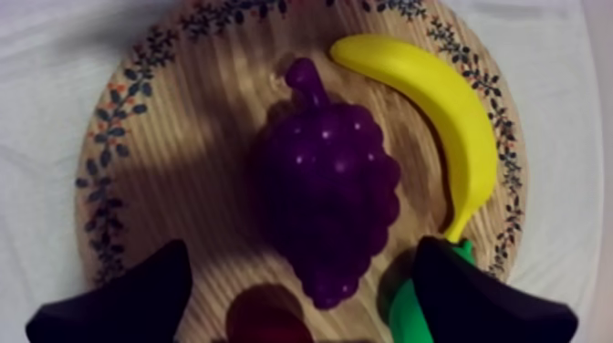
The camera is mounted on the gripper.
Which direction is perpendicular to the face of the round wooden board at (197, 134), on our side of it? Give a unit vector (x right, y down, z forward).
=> x=0.31, y=0.08, z=-0.95
